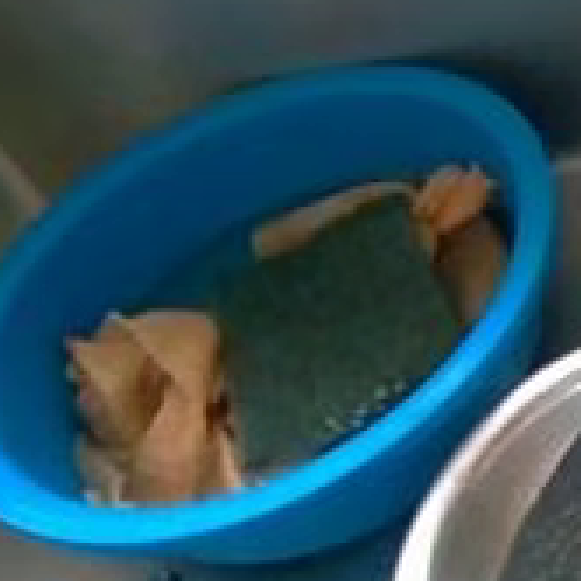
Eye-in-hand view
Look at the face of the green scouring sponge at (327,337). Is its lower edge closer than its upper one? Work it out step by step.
Normal (right, down, forward): (-0.43, -0.64, -0.64)
Result: Yes.
